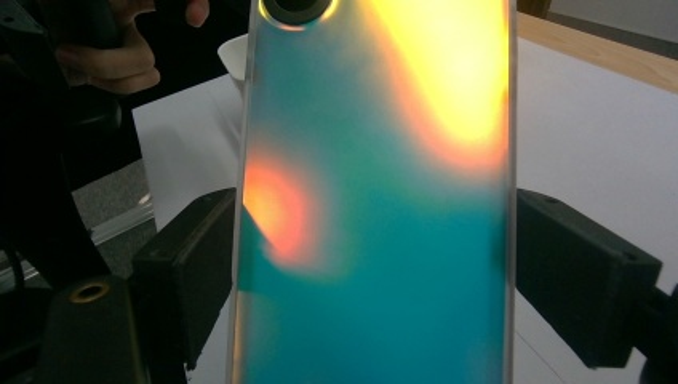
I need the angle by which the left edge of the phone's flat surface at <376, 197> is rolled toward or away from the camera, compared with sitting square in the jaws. 1 degree away from the camera.
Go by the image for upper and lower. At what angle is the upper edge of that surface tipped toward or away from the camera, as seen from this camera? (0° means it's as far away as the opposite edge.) 3 degrees away from the camera.
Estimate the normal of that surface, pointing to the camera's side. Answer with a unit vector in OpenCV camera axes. [-0.01, -0.07, -1.00]
